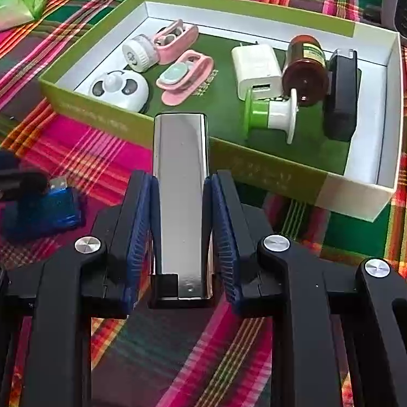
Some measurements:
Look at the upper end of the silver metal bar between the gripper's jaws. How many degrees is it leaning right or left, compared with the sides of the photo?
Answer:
left by 2°
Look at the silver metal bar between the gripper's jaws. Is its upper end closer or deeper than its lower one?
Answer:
deeper
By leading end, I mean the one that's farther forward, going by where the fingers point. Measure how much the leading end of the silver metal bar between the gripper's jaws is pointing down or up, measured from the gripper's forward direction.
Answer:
up by 39°
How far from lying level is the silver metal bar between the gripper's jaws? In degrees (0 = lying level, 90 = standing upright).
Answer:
10°
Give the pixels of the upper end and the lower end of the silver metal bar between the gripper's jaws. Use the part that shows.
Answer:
x=178, y=112 and x=184, y=307
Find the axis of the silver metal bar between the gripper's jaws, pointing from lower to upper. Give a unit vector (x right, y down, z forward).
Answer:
x=-0.06, y=-0.95, z=0.31
